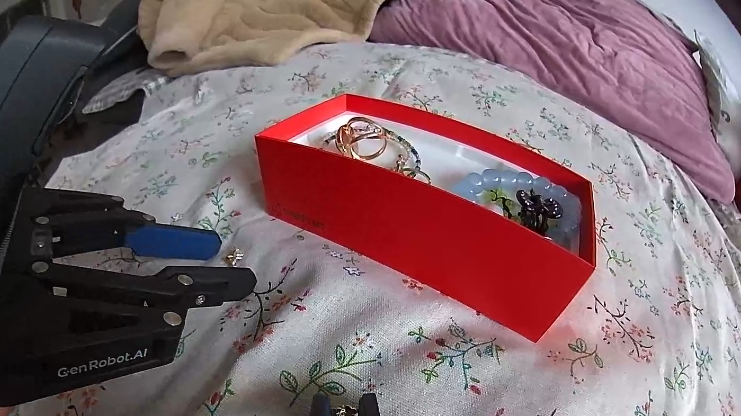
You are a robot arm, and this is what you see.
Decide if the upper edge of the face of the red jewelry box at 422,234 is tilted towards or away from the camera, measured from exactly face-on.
Towards
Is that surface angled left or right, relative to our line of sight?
Left
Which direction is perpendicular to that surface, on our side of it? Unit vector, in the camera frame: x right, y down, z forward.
[-0.50, 0.46, -0.73]
